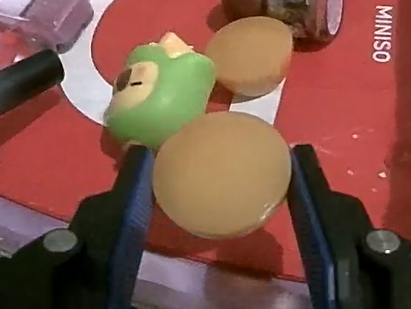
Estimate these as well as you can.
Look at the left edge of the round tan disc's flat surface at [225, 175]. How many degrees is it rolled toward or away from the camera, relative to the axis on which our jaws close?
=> Away by 10 degrees.
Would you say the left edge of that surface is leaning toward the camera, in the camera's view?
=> No.
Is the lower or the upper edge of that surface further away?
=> Upper.
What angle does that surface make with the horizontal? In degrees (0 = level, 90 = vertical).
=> 2 degrees.
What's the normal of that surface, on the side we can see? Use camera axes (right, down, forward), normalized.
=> x=-0.19, y=-0.49, z=-0.85
